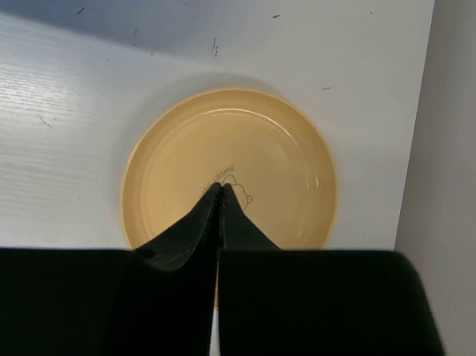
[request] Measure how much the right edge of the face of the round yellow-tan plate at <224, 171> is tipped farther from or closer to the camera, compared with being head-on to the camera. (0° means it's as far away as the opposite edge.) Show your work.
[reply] Normal (right, down, forward): (0.26, 0.18, -0.95)
Result: farther by 13 deg
